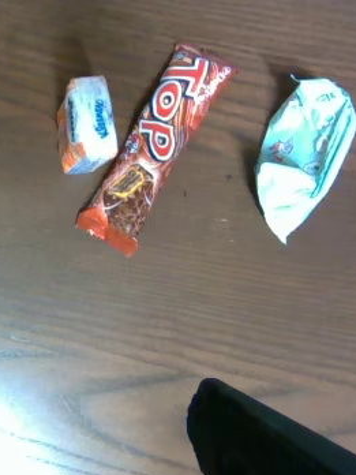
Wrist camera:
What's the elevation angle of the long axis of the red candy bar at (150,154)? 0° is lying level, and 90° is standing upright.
2°
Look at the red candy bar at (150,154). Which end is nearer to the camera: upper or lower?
the lower end
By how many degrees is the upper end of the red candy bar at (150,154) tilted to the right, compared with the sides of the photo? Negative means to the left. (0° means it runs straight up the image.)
30
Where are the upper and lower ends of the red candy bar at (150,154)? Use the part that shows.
(208,53) and (100,241)
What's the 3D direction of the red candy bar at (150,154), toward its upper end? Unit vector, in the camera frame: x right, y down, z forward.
[0.45, -0.86, 0.26]
